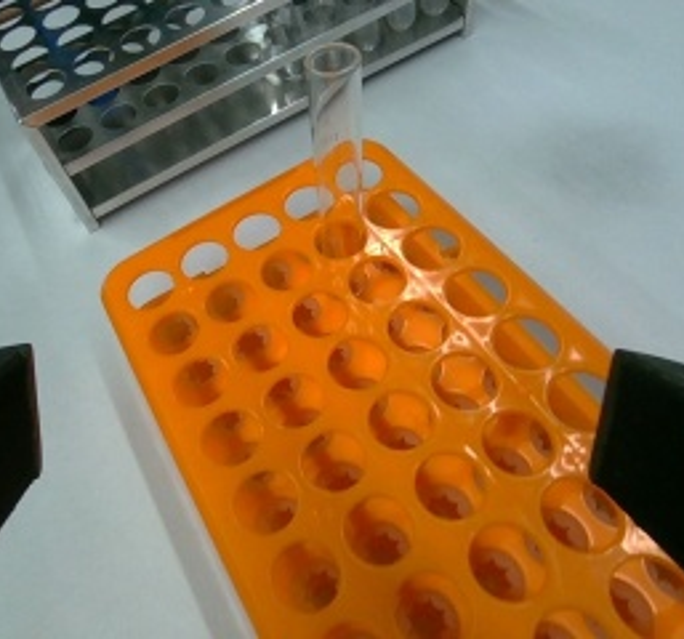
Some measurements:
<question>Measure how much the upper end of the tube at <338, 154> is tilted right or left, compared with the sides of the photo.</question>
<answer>3° left</answer>
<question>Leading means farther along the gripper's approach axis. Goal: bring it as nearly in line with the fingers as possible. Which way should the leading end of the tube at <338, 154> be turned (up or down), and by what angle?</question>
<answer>Turn it 48° up</answer>
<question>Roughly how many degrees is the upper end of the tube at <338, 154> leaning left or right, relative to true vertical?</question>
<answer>2° right</answer>
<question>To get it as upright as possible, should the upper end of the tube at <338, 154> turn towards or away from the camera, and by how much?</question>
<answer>Turn it 2° away from the camera</answer>
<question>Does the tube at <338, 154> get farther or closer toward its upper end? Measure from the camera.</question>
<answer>Closer</answer>
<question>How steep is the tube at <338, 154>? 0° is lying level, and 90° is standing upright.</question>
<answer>88°</answer>
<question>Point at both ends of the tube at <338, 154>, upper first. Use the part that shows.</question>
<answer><332, 43> and <343, 257></answer>
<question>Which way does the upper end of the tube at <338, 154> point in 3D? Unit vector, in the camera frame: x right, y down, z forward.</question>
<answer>x=-0.03, y=-0.50, z=-0.87</answer>
